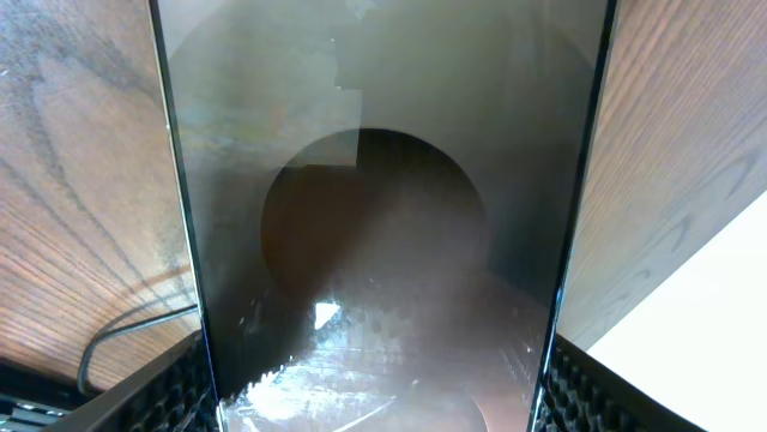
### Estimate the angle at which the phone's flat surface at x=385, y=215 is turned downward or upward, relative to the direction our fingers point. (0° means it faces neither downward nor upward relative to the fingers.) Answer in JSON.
{"direction": "up", "degrees": 8}

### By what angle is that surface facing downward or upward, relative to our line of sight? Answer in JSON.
{"direction": "down", "degrees": 18}

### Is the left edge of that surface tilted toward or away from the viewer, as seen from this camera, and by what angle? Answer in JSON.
{"direction": "away", "degrees": 1}

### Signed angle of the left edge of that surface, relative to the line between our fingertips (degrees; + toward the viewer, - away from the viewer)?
-1

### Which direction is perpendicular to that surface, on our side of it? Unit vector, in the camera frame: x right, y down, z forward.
(-0.03, 0.32, -0.95)

